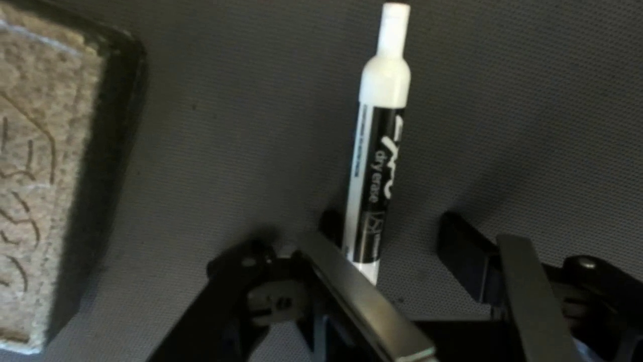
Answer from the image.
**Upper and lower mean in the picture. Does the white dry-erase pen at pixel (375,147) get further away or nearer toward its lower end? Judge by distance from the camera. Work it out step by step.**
Ends: lower (356,281); upper (395,2)
Axis, upper to lower (right, down, forward): x=-0.10, y=0.96, z=0.28
Result: further away

